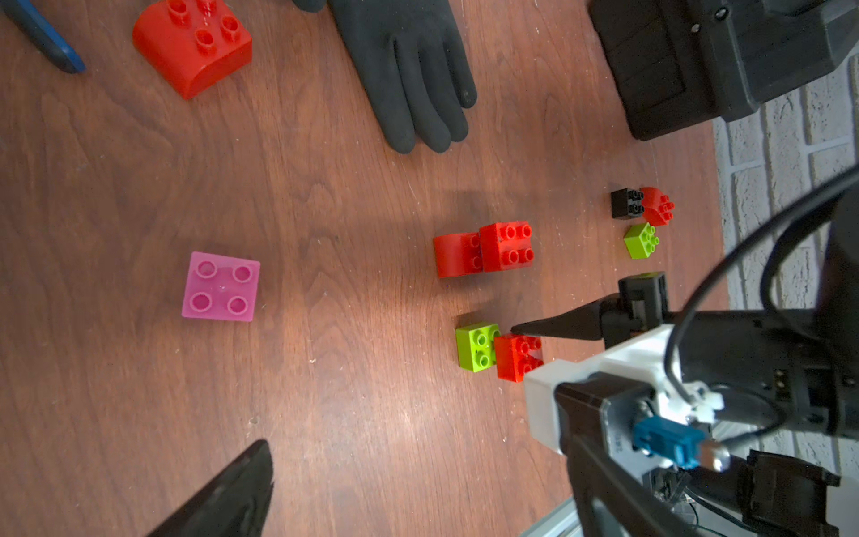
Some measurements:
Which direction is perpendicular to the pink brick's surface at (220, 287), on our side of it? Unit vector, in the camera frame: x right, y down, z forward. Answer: [0.50, -0.04, -0.87]
